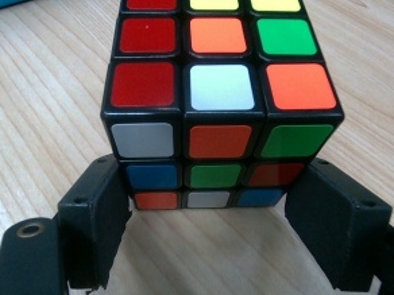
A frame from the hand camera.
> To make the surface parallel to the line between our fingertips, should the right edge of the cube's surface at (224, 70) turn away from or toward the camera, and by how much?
0°
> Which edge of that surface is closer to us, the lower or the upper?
lower
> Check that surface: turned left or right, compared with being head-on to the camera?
right
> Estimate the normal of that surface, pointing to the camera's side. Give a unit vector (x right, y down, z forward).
[0.07, -0.48, -0.87]
